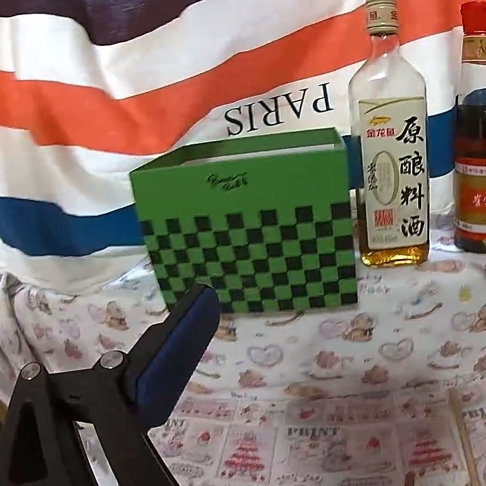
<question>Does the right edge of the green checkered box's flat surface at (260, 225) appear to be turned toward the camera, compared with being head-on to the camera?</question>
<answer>Yes.</answer>
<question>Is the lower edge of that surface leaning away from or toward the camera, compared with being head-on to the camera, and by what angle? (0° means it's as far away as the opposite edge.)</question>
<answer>Away by 23 degrees.</answer>
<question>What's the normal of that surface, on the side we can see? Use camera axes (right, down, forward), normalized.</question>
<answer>x=-0.19, y=0.43, z=-0.88</answer>
